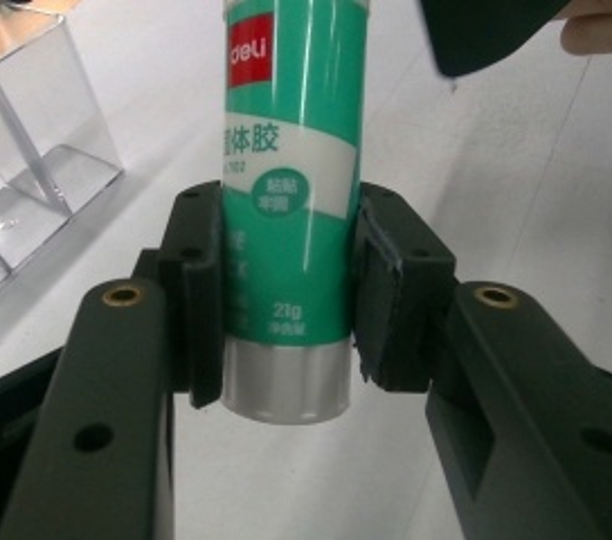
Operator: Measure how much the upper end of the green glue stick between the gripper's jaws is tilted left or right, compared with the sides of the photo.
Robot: 2° right
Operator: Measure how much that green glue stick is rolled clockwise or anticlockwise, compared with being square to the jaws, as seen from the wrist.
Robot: 1° clockwise
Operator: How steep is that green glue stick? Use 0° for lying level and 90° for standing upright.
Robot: 44°
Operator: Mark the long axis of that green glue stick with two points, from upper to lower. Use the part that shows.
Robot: [296, 0] and [284, 424]
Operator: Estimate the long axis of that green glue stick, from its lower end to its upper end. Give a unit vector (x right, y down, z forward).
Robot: (0.03, -0.99, -0.10)
